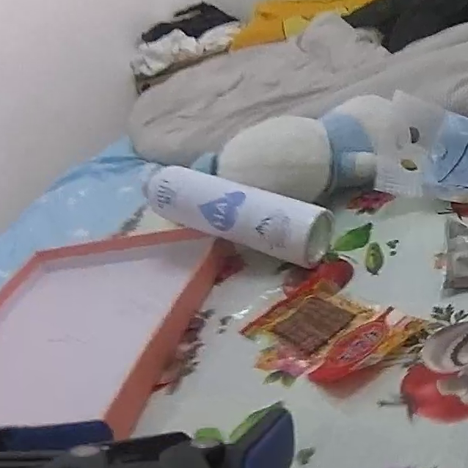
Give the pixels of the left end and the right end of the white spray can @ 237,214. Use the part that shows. 144,184 and 330,245
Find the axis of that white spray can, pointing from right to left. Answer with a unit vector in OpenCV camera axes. (-0.80, -0.28, 0.53)
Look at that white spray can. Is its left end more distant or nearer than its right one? More distant.
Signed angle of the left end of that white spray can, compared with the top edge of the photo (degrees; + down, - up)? -18
